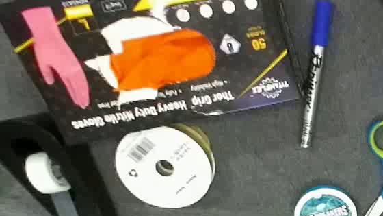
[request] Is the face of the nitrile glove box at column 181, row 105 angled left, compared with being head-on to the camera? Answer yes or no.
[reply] Yes.
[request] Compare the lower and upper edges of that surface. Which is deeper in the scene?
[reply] Lower.
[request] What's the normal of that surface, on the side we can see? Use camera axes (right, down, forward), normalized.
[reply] (-0.22, 0.29, -0.93)
